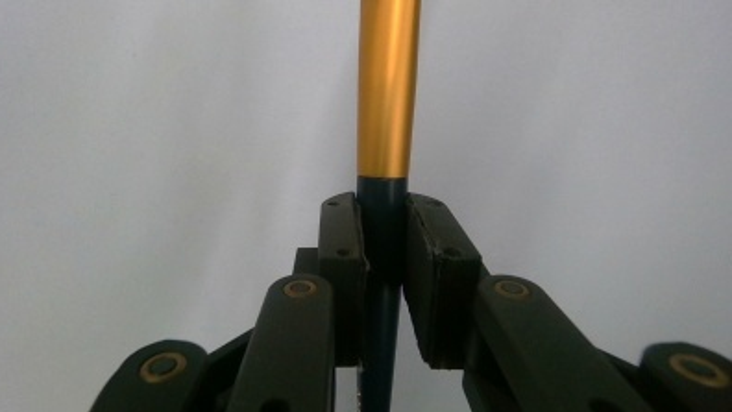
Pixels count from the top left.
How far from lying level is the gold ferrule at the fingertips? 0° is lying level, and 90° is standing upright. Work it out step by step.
Ends: lower column 382, row 177; upper column 394, row 0
Axis, upper to lower (right, down, forward): [-0.05, 0.96, 0.29]
Up: [0.18, 0.06, -0.98]
Result: 13 degrees.
